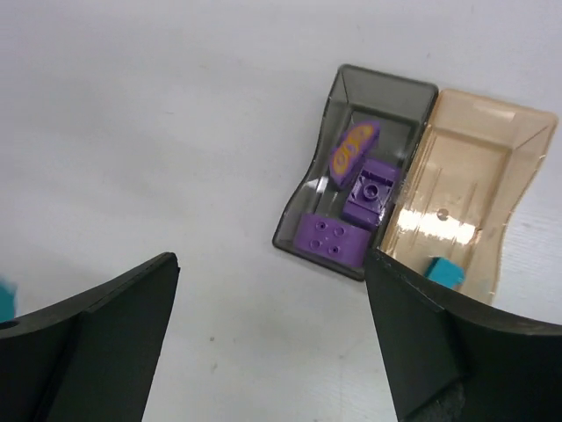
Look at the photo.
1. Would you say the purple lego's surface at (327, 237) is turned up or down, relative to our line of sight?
up
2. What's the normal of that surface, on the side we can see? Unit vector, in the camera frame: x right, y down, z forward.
(-0.22, -0.23, -0.95)
